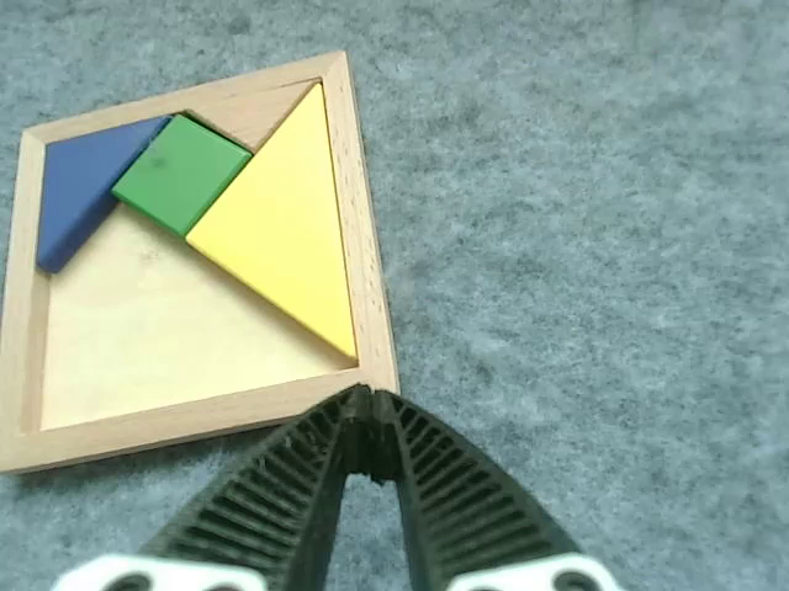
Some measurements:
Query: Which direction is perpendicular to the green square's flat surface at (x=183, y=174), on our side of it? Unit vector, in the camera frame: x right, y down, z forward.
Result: (-0.19, -0.33, -0.92)
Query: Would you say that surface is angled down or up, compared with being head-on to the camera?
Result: Up
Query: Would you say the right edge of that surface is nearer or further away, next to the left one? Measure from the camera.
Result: Nearer
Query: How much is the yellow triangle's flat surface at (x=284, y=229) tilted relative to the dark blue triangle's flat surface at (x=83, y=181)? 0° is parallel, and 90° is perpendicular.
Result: 2°
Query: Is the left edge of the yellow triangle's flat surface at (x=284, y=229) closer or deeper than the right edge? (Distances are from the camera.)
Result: Deeper
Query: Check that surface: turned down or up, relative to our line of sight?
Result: Up
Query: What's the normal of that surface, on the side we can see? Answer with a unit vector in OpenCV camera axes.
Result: (-0.16, -0.33, -0.93)
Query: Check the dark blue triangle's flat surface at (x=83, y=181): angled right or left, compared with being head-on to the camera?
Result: Left
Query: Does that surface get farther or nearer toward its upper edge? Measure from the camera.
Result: Farther
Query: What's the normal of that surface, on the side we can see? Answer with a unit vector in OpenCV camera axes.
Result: (-0.19, -0.33, -0.93)
